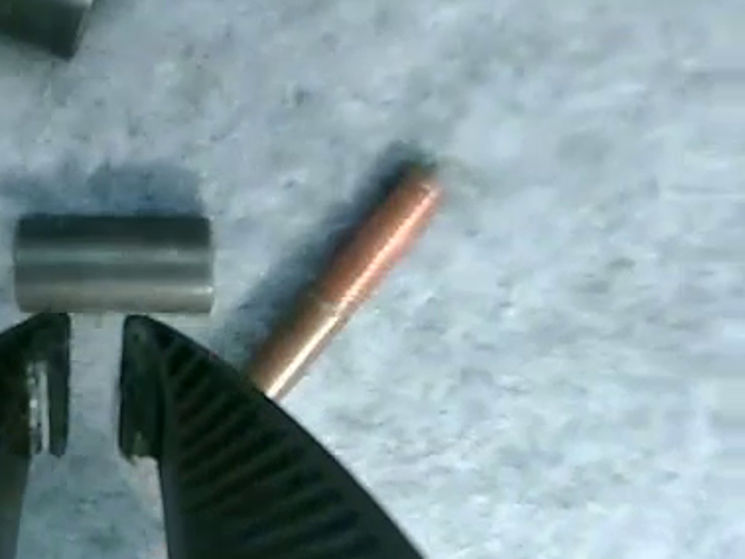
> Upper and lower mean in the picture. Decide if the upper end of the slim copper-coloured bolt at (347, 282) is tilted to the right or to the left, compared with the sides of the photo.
Right
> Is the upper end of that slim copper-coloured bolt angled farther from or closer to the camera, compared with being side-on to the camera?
Closer
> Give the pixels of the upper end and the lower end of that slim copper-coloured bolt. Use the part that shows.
(437, 174) and (259, 388)
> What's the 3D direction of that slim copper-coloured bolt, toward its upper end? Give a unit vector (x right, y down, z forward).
(0.61, -0.75, -0.25)
